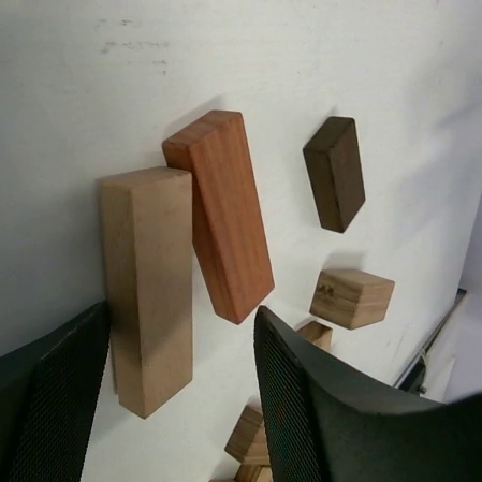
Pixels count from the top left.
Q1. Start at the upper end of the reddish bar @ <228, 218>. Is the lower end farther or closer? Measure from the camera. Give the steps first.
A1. Ends: lower <247, 322>; upper <208, 111>
Axis, upper to lower (right, down, forward): [0.14, 0.82, 0.55]
Result: farther

